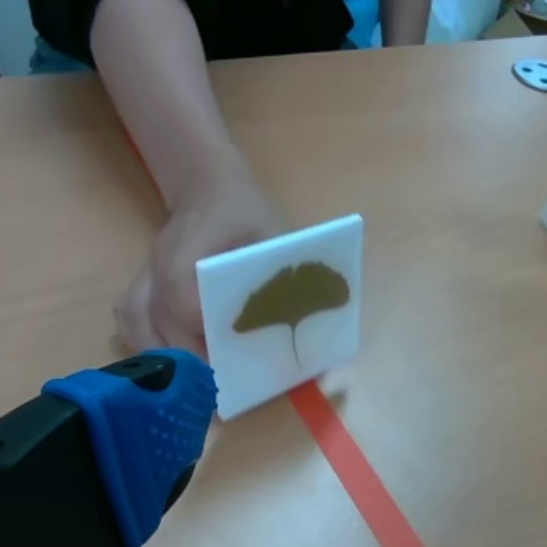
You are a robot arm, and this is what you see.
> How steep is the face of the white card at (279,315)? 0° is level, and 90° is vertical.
86 degrees
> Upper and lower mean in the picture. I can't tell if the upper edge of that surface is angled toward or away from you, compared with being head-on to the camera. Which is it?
toward
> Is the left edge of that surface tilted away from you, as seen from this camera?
nope
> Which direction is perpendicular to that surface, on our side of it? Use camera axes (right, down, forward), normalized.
[0.49, 0.55, -0.67]
